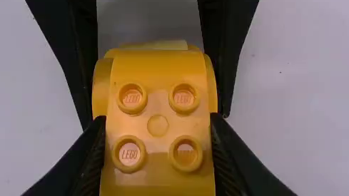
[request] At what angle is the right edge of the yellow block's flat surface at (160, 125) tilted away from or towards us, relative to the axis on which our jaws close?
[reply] Away by 2°.
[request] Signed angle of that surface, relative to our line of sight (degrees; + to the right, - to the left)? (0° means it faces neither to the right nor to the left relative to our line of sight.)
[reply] 2
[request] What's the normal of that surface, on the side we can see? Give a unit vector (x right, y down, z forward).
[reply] (0.07, -0.21, -0.97)
